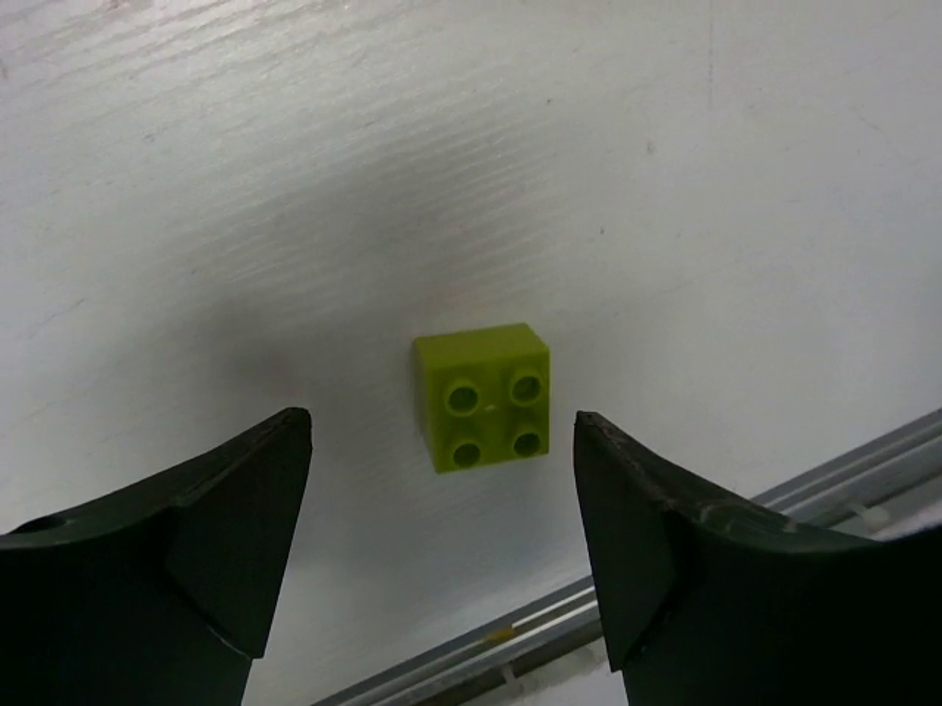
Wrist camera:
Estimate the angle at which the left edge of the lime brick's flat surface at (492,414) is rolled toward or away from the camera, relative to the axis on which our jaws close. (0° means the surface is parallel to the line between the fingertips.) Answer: 15° toward the camera
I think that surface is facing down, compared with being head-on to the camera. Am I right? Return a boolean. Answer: true
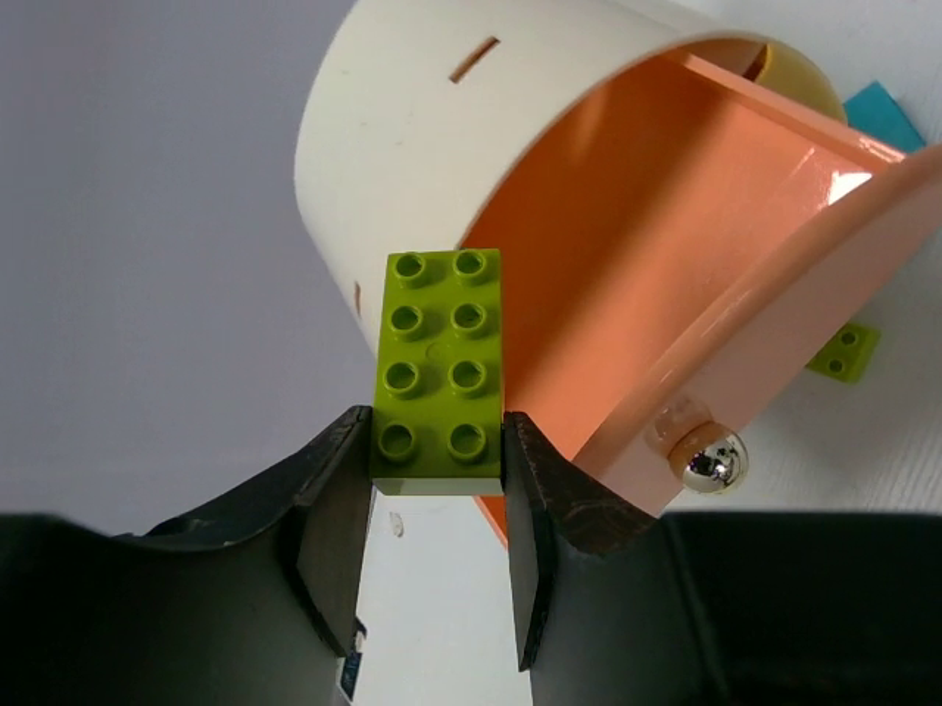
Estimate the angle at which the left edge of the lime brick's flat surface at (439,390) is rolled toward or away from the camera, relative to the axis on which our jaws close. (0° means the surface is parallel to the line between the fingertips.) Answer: 3° away from the camera
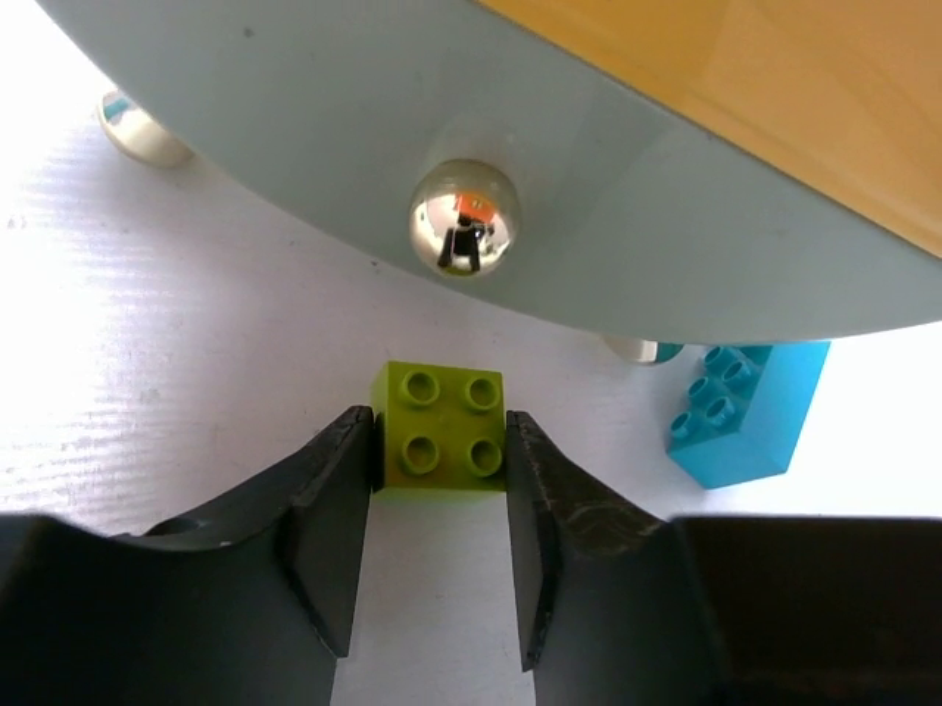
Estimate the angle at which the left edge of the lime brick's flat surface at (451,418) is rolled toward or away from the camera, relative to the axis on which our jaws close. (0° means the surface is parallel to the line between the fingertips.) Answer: 15° toward the camera
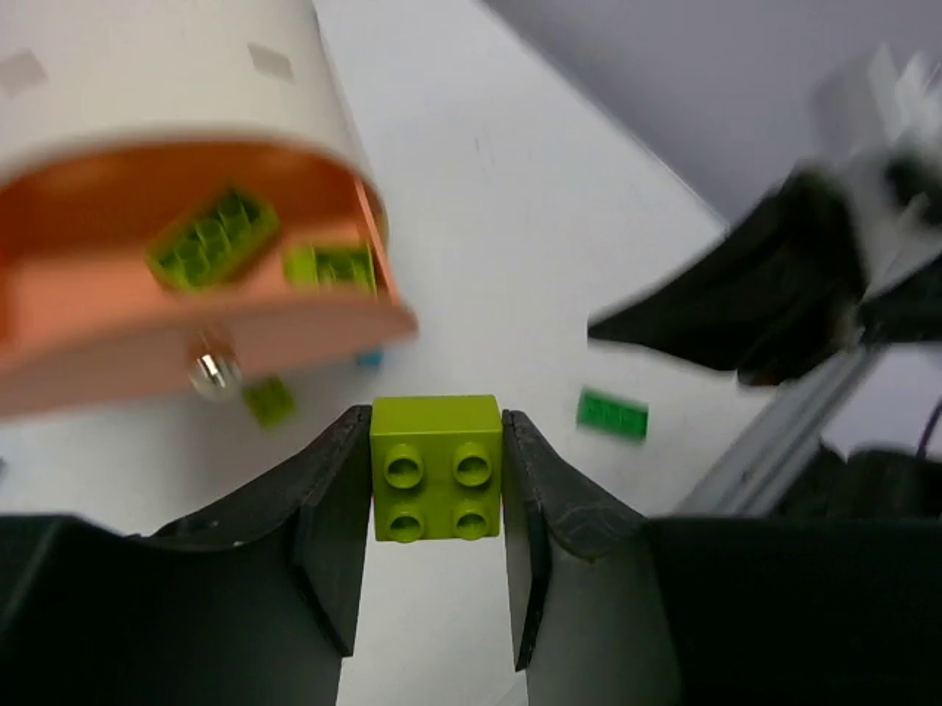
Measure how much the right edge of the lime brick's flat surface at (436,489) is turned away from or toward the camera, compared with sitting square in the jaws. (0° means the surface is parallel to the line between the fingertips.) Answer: 3° away from the camera
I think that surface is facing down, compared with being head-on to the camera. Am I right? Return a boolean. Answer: true
